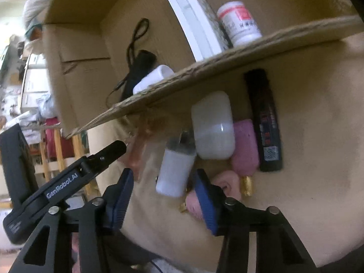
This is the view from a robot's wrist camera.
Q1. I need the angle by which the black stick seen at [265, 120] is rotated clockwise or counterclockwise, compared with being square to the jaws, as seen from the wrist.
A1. 7° counterclockwise

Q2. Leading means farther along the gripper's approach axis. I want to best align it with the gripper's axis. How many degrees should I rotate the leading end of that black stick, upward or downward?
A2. turn it 70° downward

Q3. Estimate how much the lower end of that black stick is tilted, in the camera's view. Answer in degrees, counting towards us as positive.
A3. 5

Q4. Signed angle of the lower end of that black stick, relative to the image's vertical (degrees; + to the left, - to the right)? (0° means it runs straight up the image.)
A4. -10

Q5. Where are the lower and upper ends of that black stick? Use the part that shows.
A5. [270, 172] and [252, 69]

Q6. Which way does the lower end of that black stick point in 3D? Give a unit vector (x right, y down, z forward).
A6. [0.13, 0.99, -0.06]

